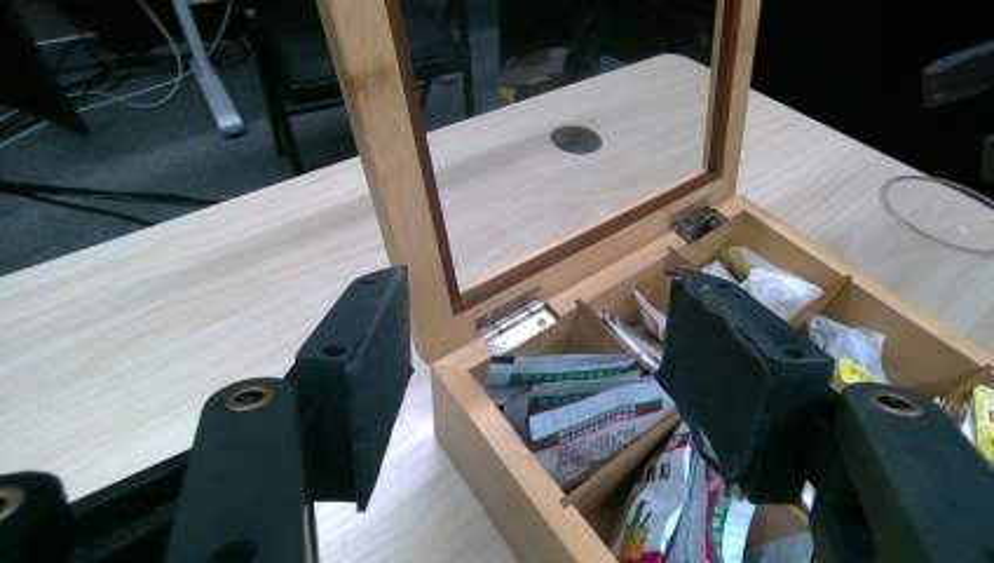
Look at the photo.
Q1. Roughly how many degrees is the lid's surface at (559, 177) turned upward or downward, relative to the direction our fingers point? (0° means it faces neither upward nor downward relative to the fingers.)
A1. 4° downward

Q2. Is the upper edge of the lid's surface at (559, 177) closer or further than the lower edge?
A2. closer

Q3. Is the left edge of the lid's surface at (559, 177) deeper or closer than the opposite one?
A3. closer

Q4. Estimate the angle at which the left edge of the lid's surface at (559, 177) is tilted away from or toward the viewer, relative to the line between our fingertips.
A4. 34° toward the viewer

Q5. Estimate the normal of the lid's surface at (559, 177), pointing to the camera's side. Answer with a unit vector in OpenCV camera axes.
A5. [0.57, 0.30, -0.77]

